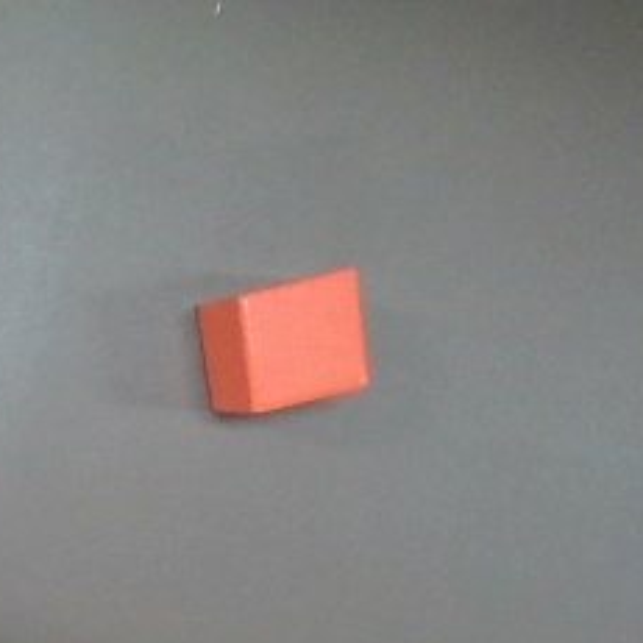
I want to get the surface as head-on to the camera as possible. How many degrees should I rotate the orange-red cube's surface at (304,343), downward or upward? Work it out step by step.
Normal (right, down, forward): [0.42, -0.04, -0.91]
Result: Turn it downward by 1°.
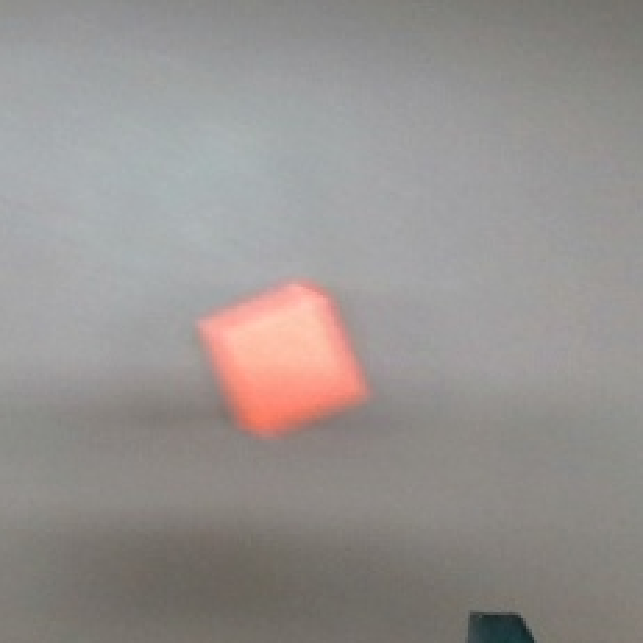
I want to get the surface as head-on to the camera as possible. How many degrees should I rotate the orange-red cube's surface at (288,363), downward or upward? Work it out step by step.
Normal (right, down, forward): [0.08, 0.05, -1.00]
Result: Turn it upward by 5°.
